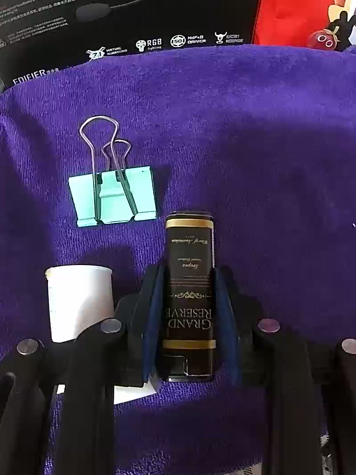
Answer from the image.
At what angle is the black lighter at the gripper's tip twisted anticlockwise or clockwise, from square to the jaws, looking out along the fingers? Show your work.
Ends: upper (x=190, y=211); lower (x=187, y=381)
Axis, lower to upper (right, down, forward): x=0.03, y=-0.96, z=0.29
Fingers: x=0.02, y=-0.38, z=0.92
Result: 1 degree clockwise
